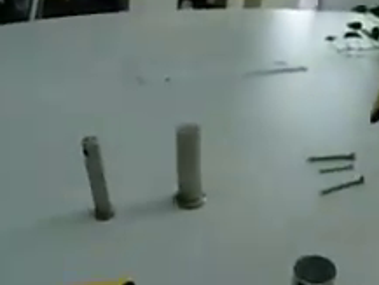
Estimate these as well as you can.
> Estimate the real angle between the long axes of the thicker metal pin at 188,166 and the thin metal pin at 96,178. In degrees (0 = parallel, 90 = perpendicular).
1 degree
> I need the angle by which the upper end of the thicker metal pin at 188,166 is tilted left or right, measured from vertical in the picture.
left by 2 degrees
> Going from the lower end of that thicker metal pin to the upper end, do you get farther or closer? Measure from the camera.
closer
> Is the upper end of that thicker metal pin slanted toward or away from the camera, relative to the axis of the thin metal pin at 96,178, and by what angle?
0 degrees
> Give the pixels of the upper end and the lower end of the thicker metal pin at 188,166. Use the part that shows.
187,123 and 190,208
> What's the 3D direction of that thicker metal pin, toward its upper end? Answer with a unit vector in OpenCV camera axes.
(-0.01, -0.88, -0.48)
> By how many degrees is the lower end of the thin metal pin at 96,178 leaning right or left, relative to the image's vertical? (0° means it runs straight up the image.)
right by 11 degrees
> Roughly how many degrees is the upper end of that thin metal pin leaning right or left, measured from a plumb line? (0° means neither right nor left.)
left by 1 degree
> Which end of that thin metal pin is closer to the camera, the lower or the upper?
the upper end
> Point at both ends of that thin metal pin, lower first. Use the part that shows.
106,220 and 89,136
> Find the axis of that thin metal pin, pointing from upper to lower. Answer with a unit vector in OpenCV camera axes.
(0.02, 0.88, 0.48)
